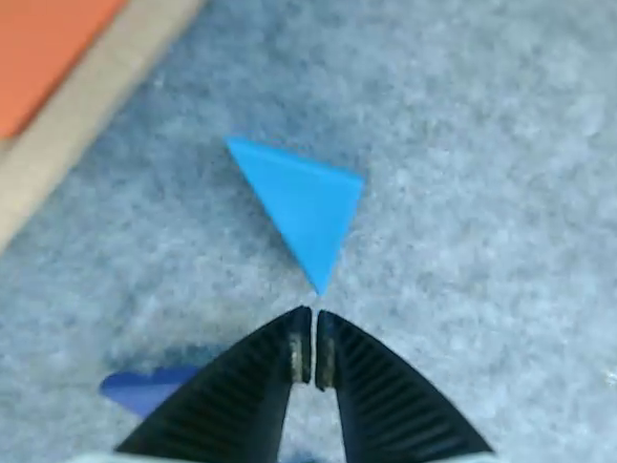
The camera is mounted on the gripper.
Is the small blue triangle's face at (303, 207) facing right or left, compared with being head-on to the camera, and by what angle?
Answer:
0°
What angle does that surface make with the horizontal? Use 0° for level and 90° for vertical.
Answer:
2°
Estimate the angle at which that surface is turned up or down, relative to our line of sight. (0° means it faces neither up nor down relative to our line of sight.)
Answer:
16° down
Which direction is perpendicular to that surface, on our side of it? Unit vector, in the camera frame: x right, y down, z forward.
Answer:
(0.01, 0.33, -0.94)
